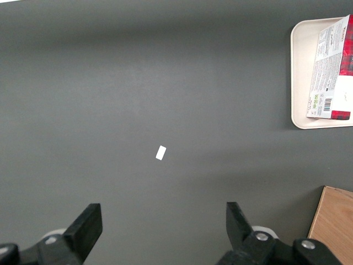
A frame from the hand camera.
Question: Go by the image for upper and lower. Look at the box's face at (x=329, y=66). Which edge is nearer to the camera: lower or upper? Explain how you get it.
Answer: Normal (right, down, forward): (-1.00, -0.10, 0.01)
Result: lower

